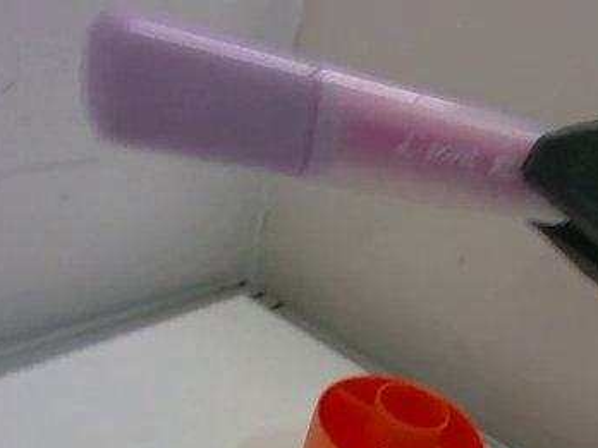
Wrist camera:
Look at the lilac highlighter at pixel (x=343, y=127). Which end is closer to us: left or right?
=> the left end
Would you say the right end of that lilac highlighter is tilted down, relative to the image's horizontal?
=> yes
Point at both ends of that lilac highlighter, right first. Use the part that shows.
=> (x=563, y=181) and (x=86, y=66)
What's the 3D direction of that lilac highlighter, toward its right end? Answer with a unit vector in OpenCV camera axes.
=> (0.96, 0.12, 0.27)
